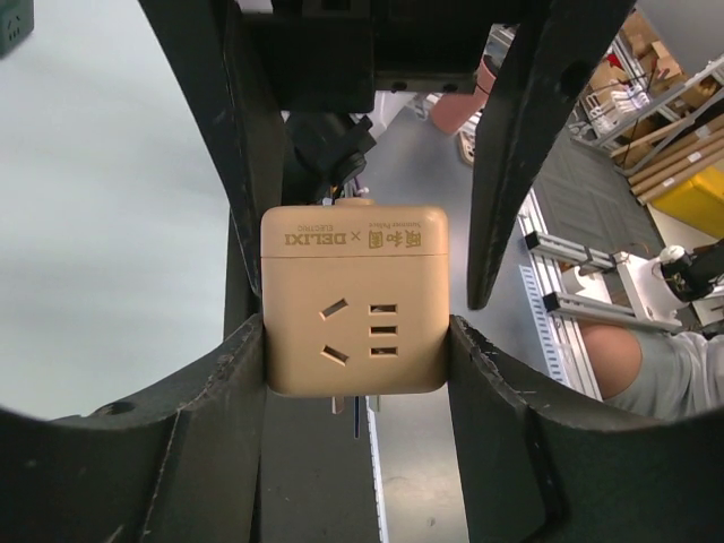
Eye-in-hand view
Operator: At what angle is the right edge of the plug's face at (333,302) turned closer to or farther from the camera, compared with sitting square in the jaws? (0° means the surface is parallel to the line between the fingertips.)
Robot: 0°
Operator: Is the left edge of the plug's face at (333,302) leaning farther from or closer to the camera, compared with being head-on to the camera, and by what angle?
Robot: farther from the camera by 4°
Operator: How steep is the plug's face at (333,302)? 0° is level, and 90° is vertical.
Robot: 45°
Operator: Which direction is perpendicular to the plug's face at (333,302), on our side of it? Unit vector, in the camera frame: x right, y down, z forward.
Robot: [-0.01, 0.05, -1.00]
